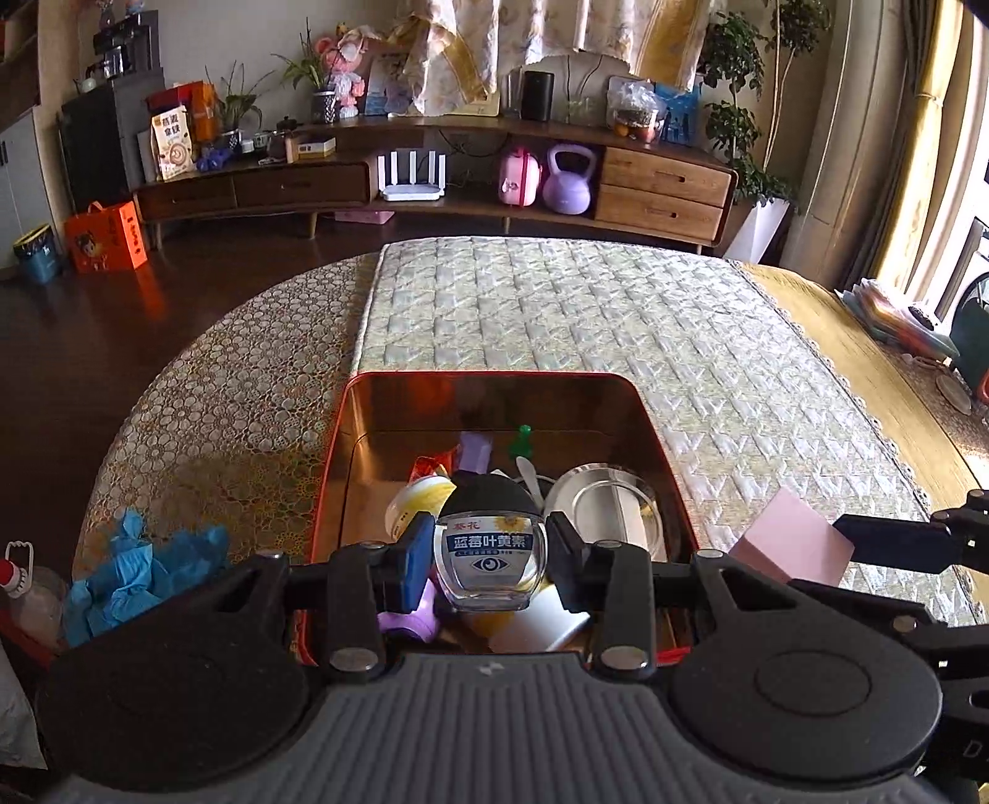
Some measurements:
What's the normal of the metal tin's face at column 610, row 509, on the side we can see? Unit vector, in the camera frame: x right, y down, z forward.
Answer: [0.18, -0.67, -0.72]
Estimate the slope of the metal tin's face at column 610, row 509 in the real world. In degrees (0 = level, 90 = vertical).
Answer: 8 deg
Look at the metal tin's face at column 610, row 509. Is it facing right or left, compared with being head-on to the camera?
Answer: right
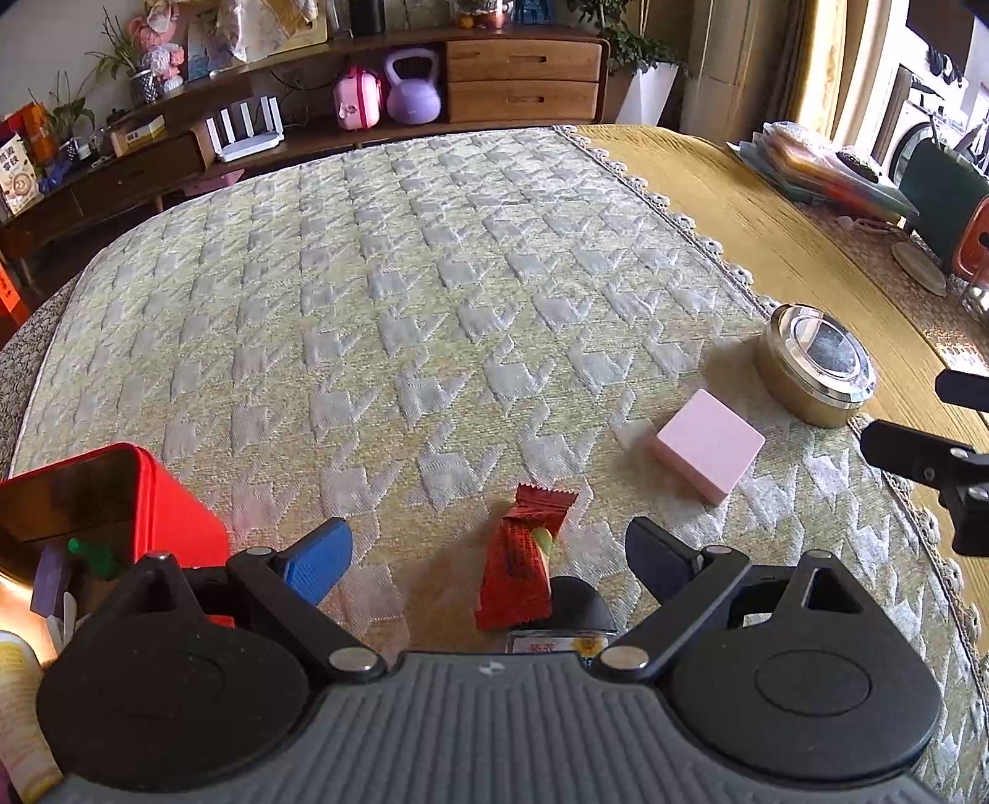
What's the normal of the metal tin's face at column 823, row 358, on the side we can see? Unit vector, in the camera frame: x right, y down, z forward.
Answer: [-0.03, -0.56, -0.83]
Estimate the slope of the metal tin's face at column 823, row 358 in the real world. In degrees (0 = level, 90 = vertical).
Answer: 4 deg
